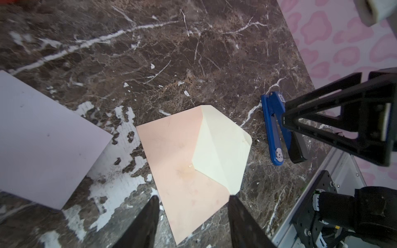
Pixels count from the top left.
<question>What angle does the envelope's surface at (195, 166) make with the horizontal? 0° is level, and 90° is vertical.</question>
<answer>1 deg</answer>
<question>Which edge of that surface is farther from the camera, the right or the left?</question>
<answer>right</answer>
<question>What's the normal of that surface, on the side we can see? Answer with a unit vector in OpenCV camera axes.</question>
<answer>[0.48, -0.19, -0.86]</answer>
